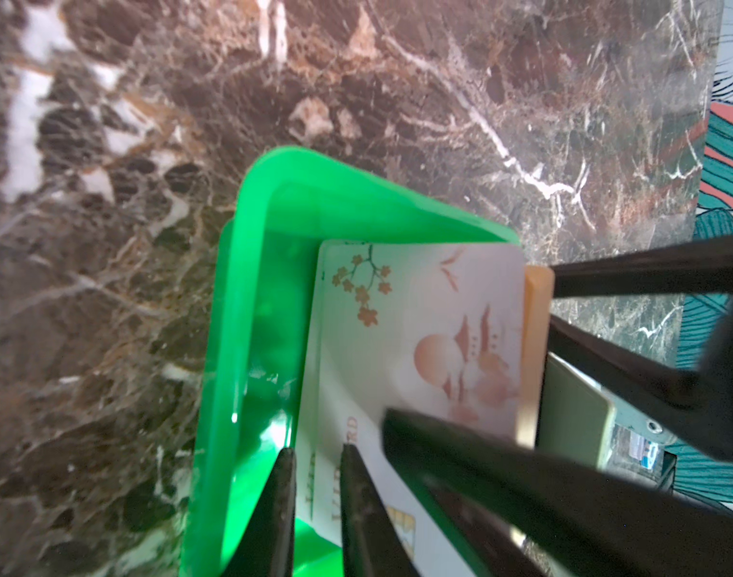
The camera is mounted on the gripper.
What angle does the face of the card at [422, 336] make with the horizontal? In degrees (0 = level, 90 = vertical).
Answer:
65°.
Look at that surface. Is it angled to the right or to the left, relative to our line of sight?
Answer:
To the left.
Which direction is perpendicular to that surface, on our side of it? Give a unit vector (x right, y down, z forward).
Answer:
(-0.38, -0.01, -0.93)
